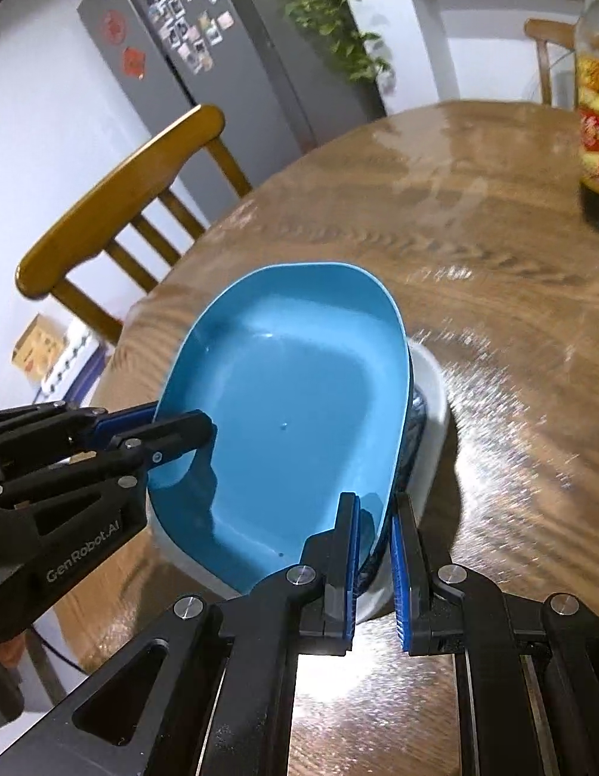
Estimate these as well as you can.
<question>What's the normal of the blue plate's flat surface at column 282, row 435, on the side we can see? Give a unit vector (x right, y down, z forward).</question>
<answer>[-0.43, -0.38, -0.82]</answer>
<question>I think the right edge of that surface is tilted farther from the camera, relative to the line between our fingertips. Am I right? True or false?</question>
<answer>false</answer>
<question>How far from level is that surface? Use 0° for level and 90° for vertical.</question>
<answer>9 deg</answer>
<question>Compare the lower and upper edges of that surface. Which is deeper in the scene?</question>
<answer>the upper edge</answer>
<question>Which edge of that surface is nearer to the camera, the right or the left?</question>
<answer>the right edge</answer>
